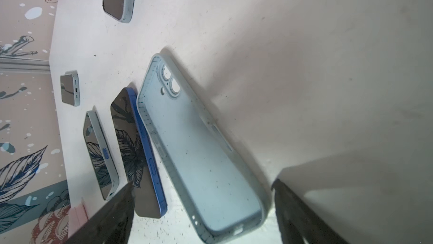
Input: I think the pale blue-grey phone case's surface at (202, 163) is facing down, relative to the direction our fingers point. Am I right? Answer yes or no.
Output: No
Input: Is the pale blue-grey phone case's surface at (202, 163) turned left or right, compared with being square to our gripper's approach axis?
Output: Left
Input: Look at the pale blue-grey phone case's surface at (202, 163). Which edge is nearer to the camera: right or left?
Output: The right edge
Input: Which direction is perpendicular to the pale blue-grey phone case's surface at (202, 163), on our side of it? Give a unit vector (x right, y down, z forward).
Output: [-0.59, 0.17, -0.79]
